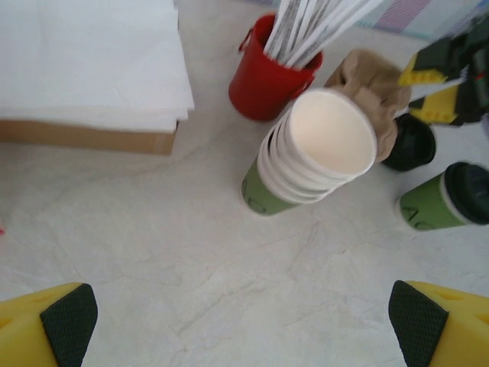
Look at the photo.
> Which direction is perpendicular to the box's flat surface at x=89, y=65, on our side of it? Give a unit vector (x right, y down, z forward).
x=0.32, y=-0.37, z=-0.87
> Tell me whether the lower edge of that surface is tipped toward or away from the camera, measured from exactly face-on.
toward
